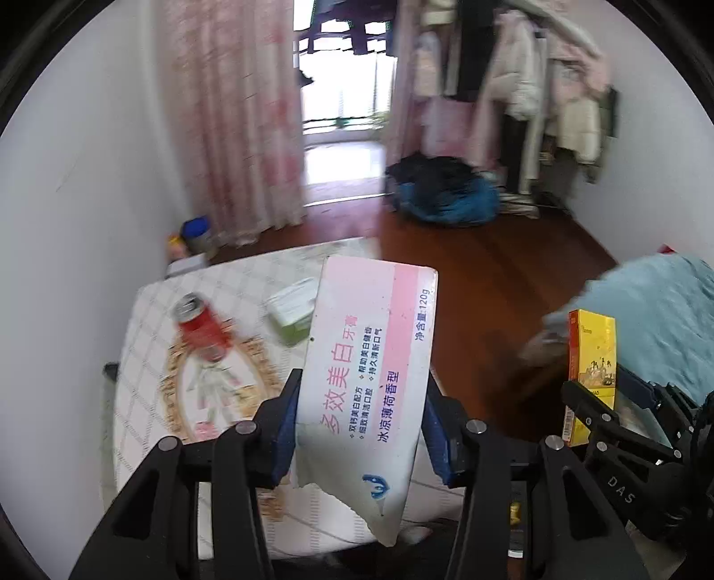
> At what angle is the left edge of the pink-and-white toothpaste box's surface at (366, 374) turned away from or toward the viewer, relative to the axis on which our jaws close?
4 deg away from the viewer.
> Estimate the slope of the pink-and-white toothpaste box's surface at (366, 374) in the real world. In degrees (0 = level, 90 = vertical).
28 deg.
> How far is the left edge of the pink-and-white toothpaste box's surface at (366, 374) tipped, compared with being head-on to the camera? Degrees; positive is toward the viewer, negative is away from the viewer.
-1
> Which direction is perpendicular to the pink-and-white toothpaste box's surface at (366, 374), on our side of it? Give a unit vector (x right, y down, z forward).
[-0.06, -0.27, -0.96]
